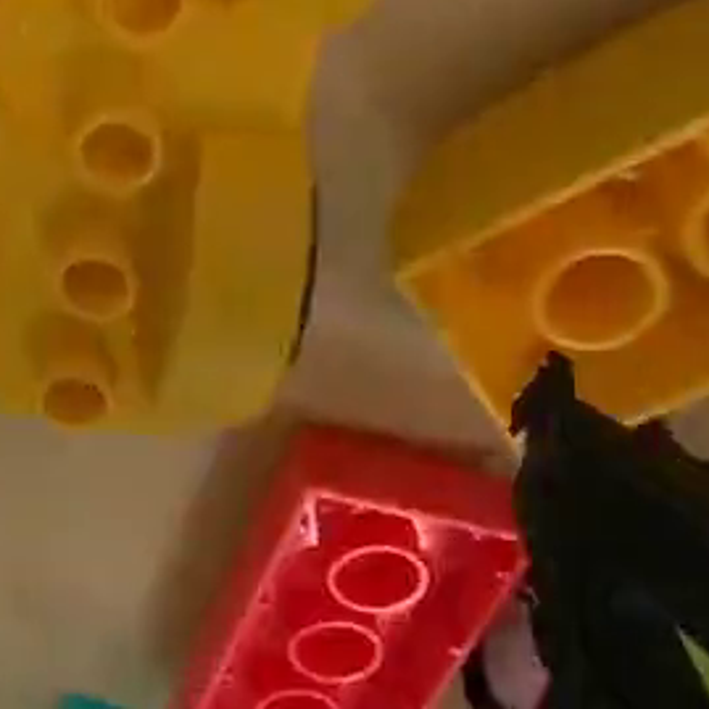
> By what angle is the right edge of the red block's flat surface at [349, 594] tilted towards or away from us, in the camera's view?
away by 7°
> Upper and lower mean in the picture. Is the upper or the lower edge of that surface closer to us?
upper
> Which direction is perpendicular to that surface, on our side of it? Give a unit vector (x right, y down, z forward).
[0.12, 0.61, -0.78]
